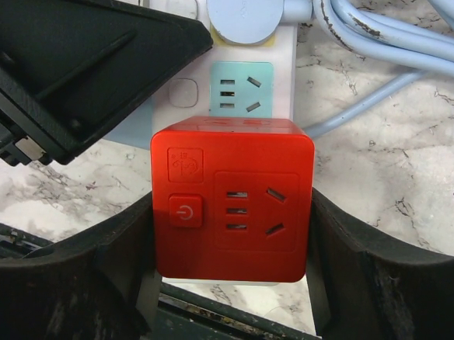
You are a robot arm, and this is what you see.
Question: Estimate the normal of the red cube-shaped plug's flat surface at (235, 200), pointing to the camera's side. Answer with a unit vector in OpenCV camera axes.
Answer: x=-0.06, y=0.26, z=-0.96

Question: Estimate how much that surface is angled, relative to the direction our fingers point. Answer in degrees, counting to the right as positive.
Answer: 1

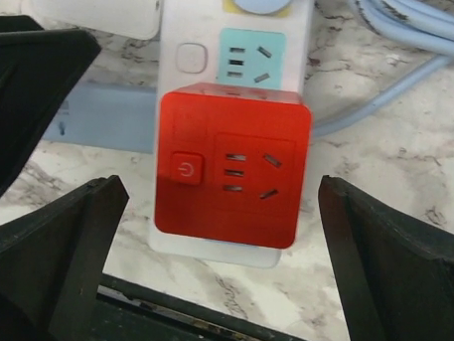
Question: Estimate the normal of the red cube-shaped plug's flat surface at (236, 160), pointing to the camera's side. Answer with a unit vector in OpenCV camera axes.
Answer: x=-0.13, y=0.27, z=-0.96

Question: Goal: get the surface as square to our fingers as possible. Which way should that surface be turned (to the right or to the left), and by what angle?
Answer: turn it 8 degrees to the right

